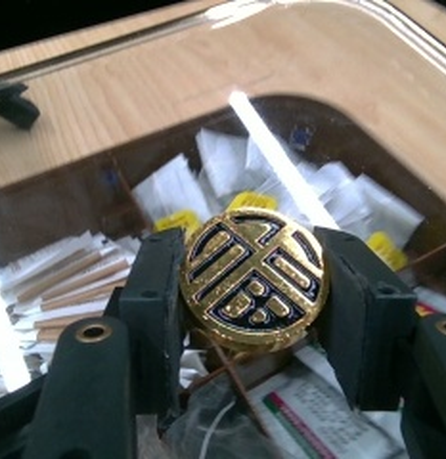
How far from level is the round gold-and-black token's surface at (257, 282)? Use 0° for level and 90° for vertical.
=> 5 deg
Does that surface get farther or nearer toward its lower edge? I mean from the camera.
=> Nearer
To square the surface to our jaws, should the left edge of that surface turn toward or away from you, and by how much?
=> Turn it 5 deg toward me
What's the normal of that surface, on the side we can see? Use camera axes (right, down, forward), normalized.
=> x=-0.05, y=-0.53, z=-0.85
